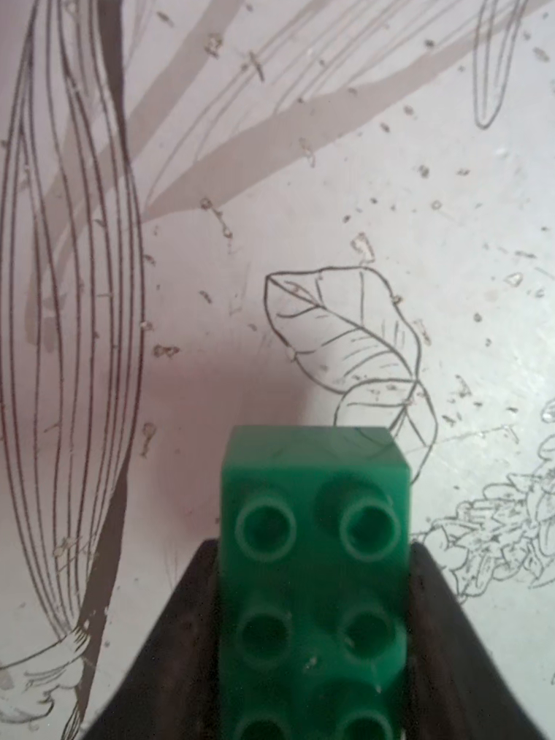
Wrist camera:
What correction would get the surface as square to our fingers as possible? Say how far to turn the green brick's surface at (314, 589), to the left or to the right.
0°
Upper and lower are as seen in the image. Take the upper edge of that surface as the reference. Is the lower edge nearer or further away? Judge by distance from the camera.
further away
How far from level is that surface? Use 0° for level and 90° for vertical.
15°
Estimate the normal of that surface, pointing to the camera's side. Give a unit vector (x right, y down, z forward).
x=-0.08, y=0.14, z=-0.99
